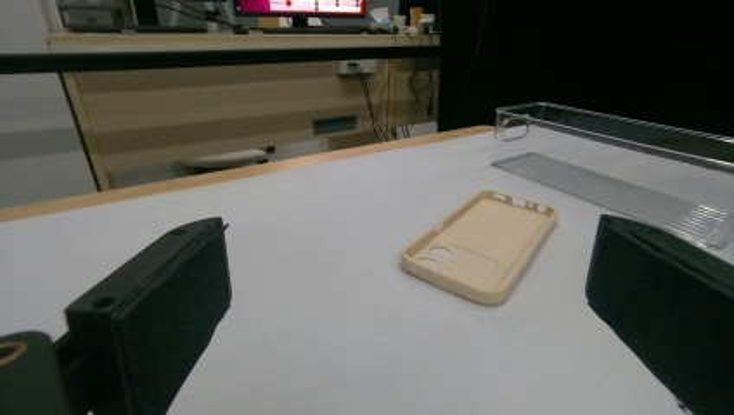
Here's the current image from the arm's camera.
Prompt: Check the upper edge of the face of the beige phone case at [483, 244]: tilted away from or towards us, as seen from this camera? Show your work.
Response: Normal (right, down, forward): [0.00, -0.90, -0.43]
Result: away from us

